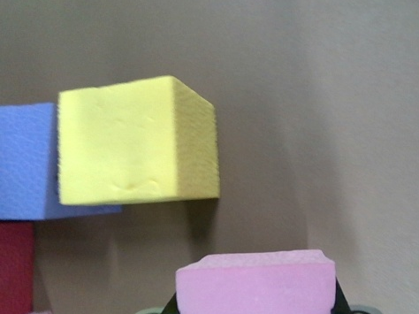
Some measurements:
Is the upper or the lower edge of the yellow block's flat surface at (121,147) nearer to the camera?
Lower
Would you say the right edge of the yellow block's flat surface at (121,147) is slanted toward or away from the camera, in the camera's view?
Toward
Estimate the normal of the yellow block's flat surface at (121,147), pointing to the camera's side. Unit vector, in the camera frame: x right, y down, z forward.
x=-0.34, y=-0.14, z=-0.93
